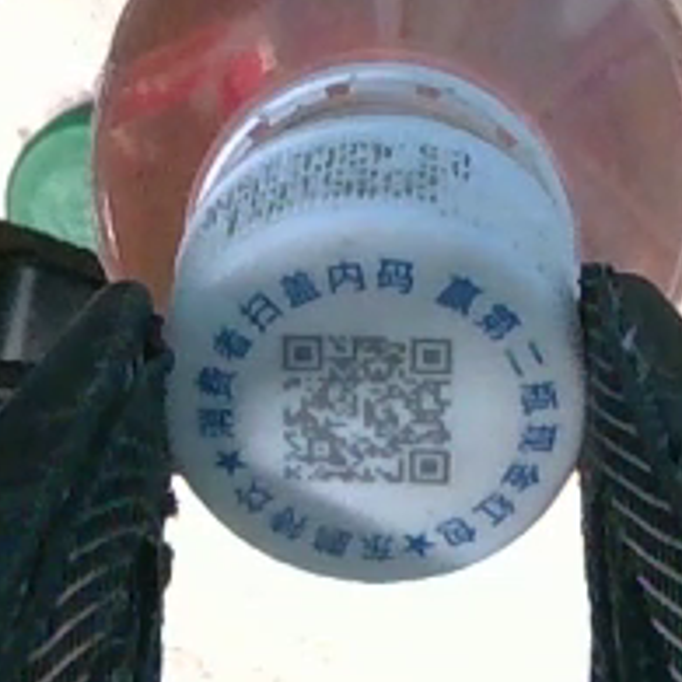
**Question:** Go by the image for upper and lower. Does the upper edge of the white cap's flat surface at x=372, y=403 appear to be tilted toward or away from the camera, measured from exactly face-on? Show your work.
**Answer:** Normal (right, down, forward): [-0.04, 0.43, -0.90]
Result: Toward.

